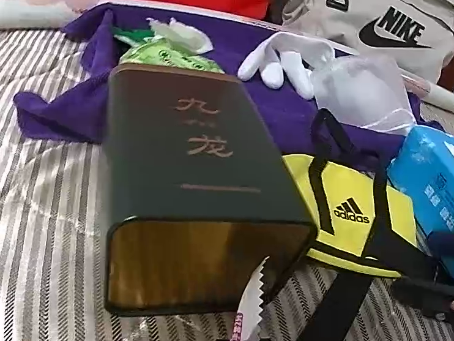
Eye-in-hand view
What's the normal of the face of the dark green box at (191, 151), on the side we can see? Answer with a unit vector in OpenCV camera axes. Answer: [0.27, -0.76, -0.60]
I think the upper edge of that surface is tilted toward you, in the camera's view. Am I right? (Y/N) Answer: N
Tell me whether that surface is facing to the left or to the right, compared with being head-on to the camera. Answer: To the right
